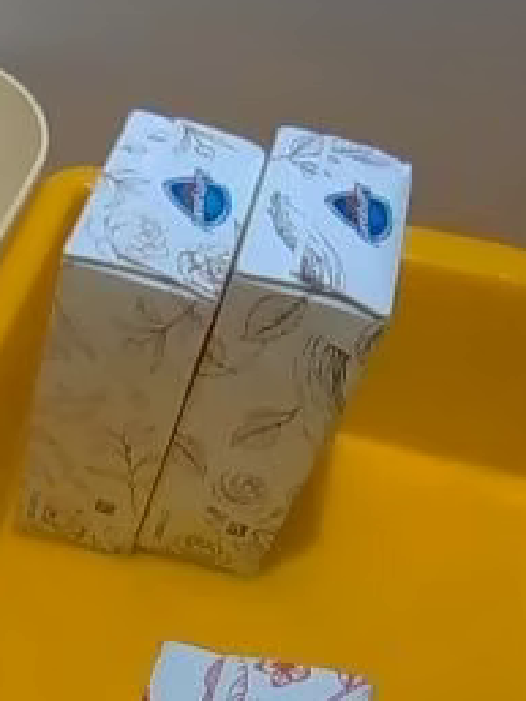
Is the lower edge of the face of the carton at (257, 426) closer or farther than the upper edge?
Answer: Farther
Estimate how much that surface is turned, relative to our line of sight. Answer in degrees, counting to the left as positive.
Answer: 11
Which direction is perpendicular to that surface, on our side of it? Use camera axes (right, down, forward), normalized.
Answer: (-0.14, 0.62, -0.77)
